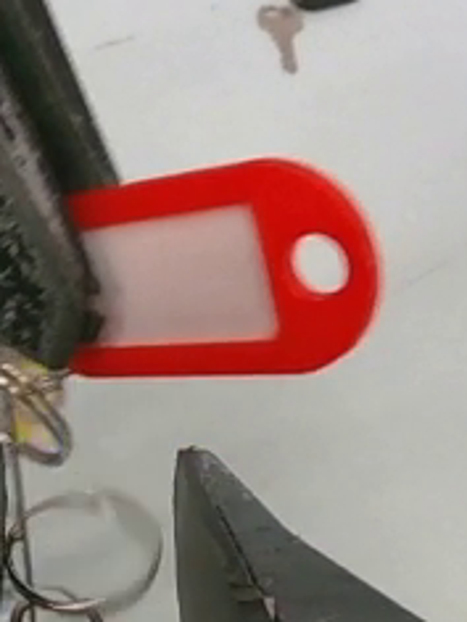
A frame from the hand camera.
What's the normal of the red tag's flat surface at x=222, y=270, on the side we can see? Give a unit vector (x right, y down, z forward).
x=-0.53, y=0.25, z=-0.81

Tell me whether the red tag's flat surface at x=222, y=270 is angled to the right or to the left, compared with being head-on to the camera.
to the left

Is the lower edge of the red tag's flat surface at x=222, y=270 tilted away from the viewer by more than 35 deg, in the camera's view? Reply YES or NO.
NO

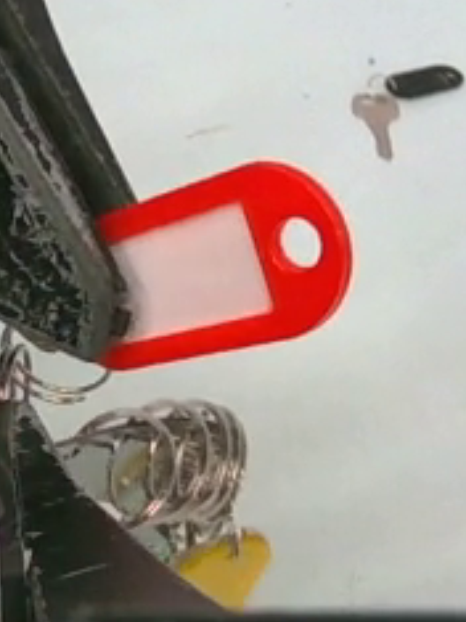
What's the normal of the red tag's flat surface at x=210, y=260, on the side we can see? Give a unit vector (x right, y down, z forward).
x=-0.56, y=0.20, z=-0.80

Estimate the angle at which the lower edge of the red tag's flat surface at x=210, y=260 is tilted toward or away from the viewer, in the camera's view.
away from the viewer by 12 deg

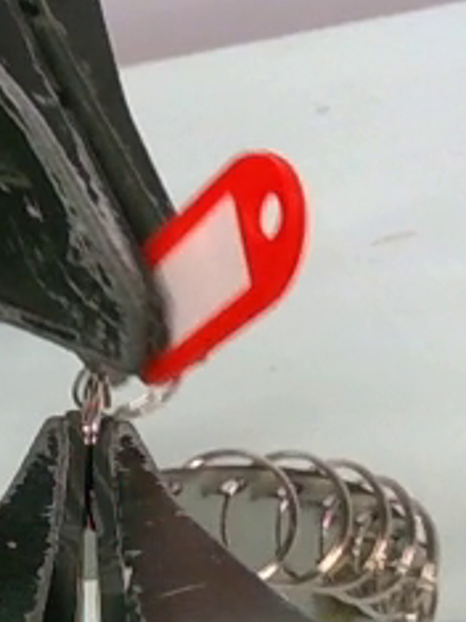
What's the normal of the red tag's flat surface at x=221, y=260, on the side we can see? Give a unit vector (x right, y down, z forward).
x=-0.78, y=0.04, z=-0.63

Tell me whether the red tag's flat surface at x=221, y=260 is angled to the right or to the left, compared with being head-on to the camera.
to the left

